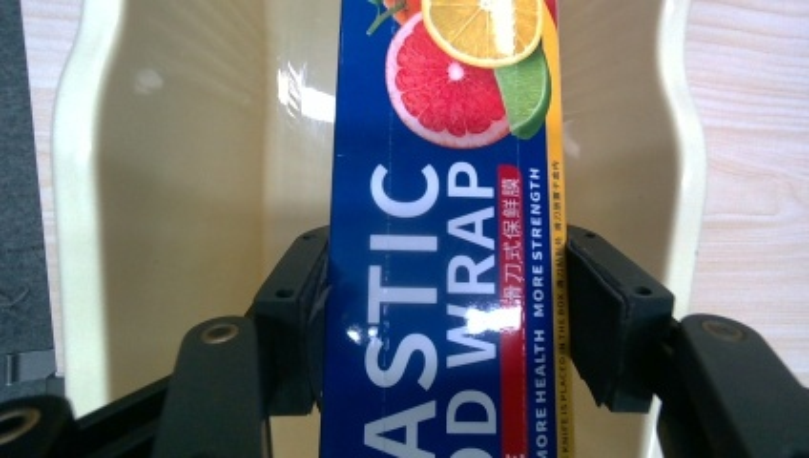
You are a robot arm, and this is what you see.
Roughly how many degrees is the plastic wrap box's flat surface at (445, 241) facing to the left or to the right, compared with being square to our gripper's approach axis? Right by 3 degrees
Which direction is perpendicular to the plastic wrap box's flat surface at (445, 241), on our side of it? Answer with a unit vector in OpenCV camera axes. [0.04, -0.14, -0.99]
